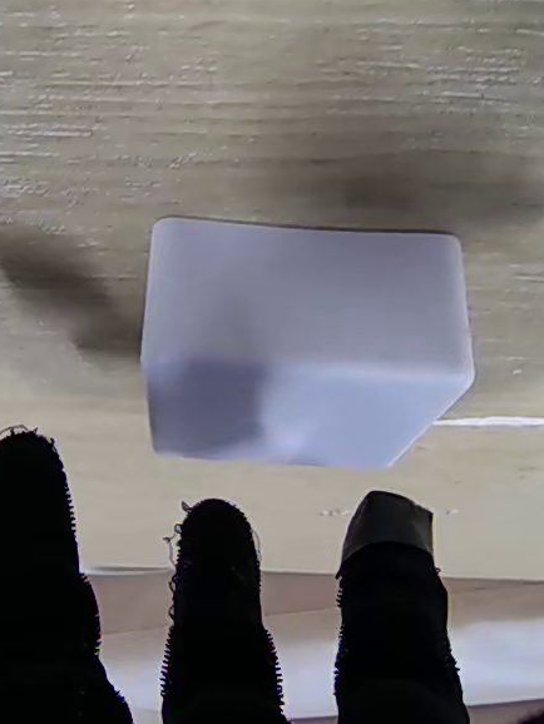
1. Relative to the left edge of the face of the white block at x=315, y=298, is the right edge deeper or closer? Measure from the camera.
deeper
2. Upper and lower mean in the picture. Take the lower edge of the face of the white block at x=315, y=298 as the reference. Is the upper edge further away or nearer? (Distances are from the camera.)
further away
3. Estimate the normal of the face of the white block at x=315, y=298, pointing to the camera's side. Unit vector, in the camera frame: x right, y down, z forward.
x=0.09, y=-0.38, z=-0.92
